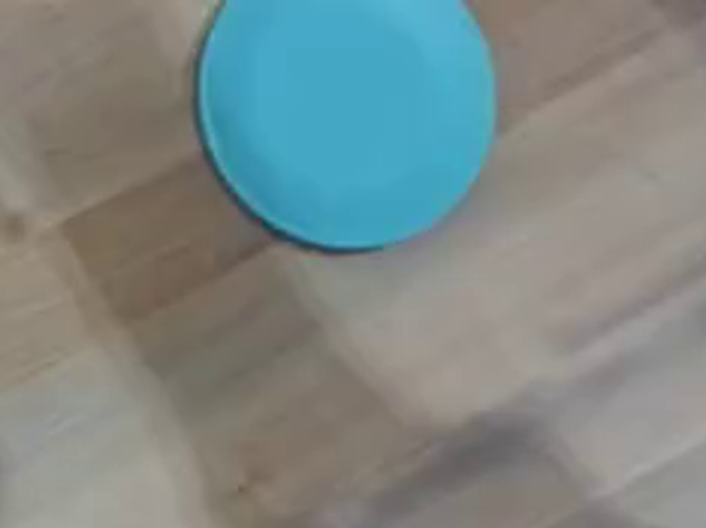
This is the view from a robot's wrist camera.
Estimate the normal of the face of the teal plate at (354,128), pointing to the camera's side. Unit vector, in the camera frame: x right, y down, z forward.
[0.48, -0.26, -0.84]
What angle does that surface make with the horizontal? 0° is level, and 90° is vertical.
2°
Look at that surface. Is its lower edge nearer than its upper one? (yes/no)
yes
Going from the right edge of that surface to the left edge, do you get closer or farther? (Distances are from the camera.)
closer
